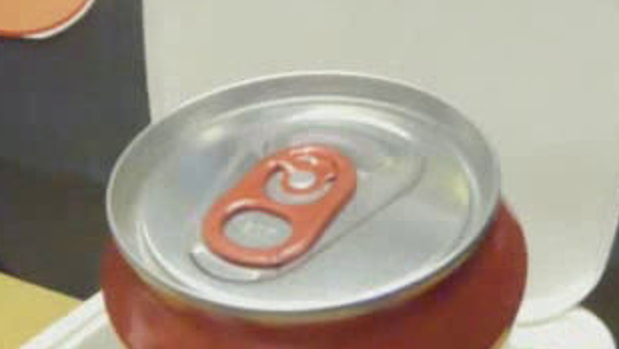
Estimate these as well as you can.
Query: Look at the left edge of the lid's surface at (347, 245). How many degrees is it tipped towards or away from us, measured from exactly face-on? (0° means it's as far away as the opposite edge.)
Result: away from us by 4 degrees
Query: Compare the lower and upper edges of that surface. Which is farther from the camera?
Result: the upper edge
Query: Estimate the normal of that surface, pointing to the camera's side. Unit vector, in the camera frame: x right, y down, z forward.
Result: [-0.11, -0.65, -0.75]
